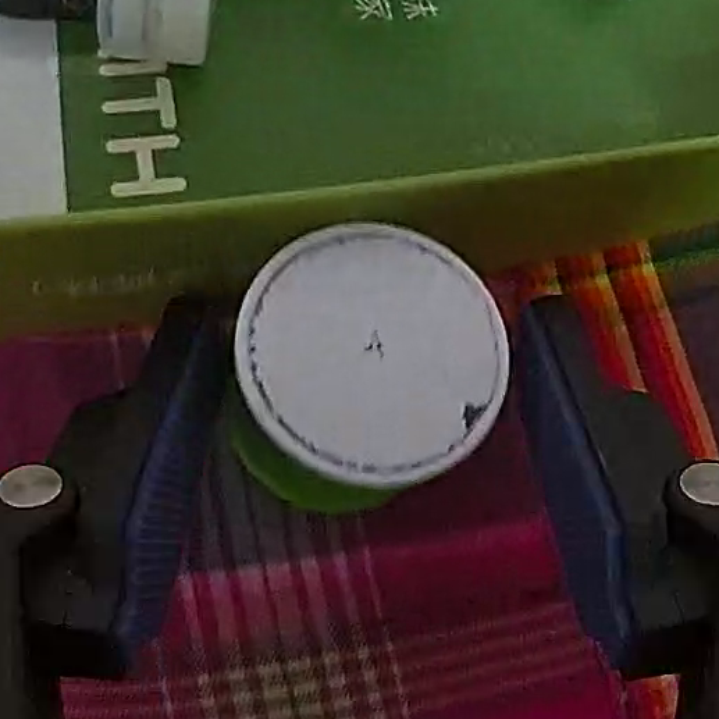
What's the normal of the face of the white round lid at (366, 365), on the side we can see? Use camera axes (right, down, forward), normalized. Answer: (0.16, -0.28, -0.94)
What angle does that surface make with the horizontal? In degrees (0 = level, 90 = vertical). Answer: 3°
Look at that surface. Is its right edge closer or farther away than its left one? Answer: Farther away
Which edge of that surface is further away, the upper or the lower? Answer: Upper
